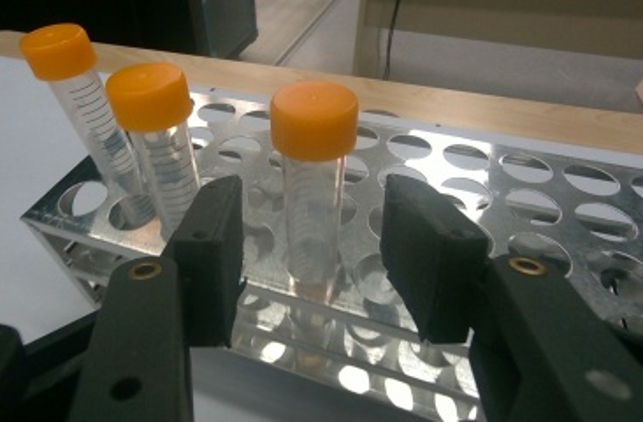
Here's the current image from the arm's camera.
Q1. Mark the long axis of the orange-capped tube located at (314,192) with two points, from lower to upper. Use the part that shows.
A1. (313,300) and (316,81)

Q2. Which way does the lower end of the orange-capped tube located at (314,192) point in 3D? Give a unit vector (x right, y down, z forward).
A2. [-0.02, 0.72, 0.70]

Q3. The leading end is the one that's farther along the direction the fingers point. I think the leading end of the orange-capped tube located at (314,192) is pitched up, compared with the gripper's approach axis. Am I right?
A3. no

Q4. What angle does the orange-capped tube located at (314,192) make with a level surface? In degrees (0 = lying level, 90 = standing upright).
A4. 87°

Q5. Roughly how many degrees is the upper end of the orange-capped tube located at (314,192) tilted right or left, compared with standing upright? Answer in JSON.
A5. {"direction": "left", "degrees": 3}

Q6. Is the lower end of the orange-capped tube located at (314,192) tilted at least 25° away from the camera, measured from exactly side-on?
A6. yes

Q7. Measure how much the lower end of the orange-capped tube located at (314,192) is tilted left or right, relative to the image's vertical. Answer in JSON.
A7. {"direction": "left", "degrees": 1}

